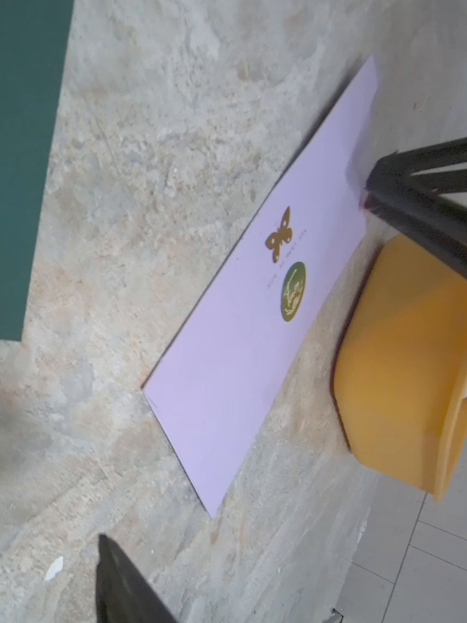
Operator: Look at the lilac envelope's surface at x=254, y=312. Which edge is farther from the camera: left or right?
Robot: Right.
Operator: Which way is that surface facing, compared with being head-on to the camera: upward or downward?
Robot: Down.
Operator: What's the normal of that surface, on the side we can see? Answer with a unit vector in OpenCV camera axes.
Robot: x=0.90, y=0.18, z=-0.40
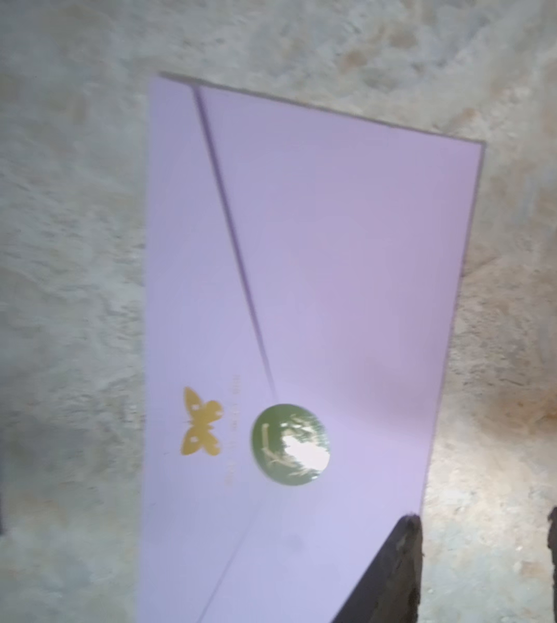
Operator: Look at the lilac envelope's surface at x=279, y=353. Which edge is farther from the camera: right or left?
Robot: Left.
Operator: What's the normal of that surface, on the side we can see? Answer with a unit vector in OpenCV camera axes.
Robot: x=-0.53, y=0.10, z=-0.84
